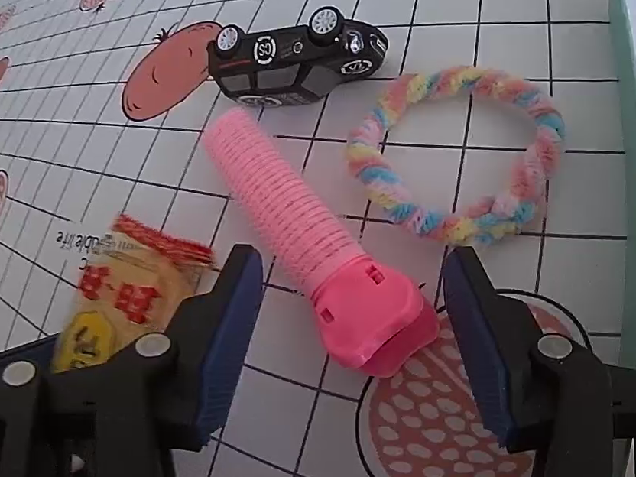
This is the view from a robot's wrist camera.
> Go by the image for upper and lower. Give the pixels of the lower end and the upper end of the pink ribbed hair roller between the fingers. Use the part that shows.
column 405, row 365 and column 219, row 116
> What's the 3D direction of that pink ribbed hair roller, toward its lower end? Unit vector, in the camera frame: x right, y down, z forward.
x=0.50, y=0.65, z=-0.57
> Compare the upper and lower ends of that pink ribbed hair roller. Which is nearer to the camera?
lower
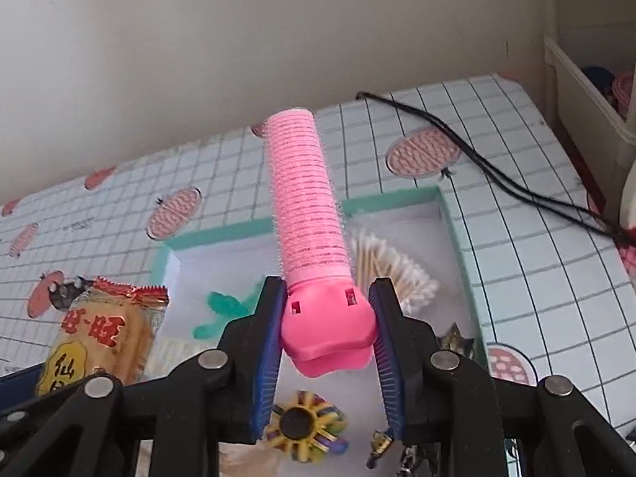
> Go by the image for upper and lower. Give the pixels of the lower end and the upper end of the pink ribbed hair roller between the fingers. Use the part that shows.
column 337, row 372 and column 287, row 110
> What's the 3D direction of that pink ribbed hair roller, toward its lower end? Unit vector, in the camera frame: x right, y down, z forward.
x=0.17, y=0.81, z=-0.56
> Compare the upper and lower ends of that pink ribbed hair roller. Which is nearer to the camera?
lower
